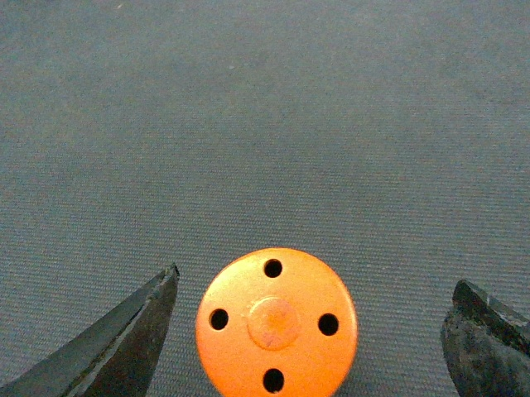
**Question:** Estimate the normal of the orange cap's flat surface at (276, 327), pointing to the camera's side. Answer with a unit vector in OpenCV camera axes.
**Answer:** x=-0.11, y=-0.47, z=-0.87

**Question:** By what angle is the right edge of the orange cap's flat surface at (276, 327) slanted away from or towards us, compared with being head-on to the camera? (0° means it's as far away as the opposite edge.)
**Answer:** Towards us by 4°.

